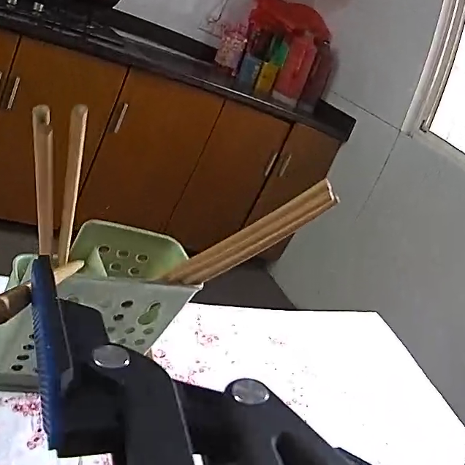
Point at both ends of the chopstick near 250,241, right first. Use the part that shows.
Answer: 334,190 and 162,287
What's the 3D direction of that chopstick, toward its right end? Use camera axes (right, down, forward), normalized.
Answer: (0.84, -0.45, -0.31)
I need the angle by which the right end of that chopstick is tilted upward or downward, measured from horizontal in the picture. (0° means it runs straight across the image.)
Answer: Upward by 30 degrees.
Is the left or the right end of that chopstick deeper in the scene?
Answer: The left end.
